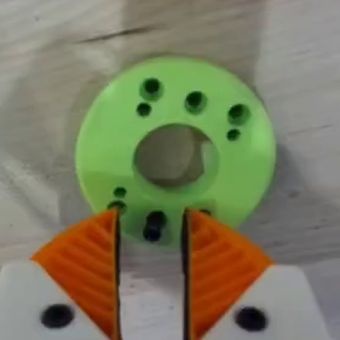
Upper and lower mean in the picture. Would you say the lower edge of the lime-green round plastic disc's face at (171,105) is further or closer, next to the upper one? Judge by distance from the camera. further
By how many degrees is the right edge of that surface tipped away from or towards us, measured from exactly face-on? 2 deg away from us
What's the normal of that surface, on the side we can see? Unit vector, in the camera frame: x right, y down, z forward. x=0.04, y=0.36, z=-0.93
